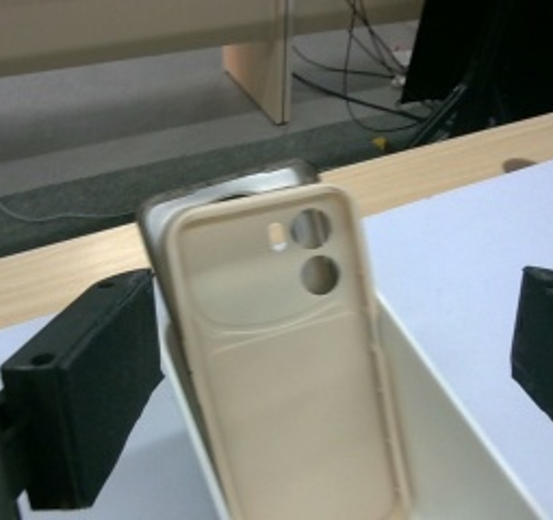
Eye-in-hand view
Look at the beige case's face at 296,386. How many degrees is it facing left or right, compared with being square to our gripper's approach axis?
Right by 19 degrees.
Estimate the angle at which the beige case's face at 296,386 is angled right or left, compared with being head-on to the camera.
Right by 19 degrees.
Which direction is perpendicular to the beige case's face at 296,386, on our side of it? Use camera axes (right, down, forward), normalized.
[0.27, 0.05, -0.96]
